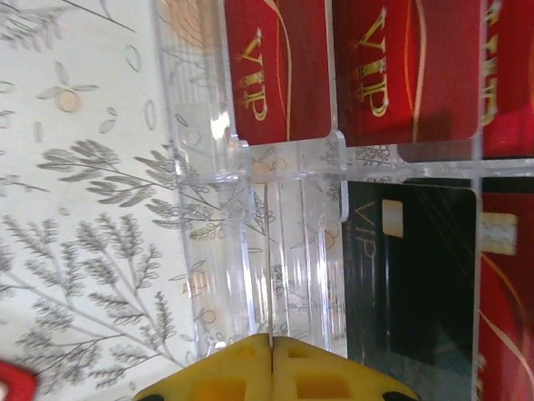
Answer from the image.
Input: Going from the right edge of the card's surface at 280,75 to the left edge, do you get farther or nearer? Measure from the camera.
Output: Farther
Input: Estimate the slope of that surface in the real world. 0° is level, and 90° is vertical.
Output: 54 degrees
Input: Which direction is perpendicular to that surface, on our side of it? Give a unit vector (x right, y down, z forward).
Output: [-0.71, 0.14, -0.69]
